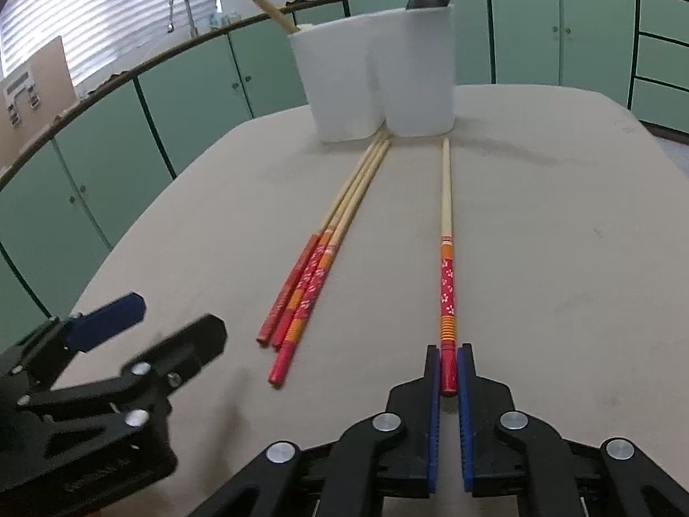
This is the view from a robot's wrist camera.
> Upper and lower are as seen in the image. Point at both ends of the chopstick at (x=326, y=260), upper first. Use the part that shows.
(x=388, y=139) and (x=275, y=387)
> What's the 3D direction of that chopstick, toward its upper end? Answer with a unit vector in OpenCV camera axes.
x=0.29, y=-0.68, z=0.67
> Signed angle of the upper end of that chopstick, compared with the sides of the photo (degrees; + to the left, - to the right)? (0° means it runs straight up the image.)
-24
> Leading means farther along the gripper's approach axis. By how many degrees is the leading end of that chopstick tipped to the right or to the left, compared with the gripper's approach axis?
Right by 5°.
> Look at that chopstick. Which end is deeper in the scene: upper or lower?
Upper.
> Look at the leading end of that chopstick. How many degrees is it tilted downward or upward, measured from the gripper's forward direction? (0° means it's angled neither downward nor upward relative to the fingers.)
Up by 30°.
